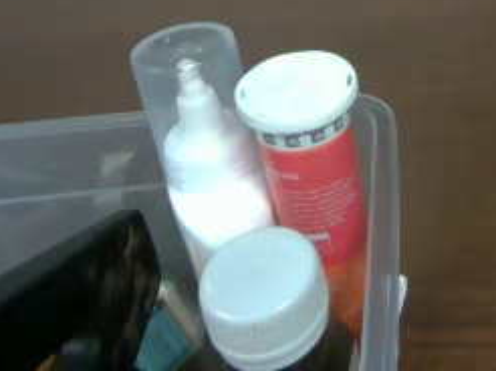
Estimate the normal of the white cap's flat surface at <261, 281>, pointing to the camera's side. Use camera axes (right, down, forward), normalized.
[-0.21, -0.72, -0.66]
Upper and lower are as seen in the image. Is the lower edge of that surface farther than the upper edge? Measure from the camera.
Nope.
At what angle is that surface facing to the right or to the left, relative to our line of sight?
Left by 16°.
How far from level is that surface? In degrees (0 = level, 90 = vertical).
2°.
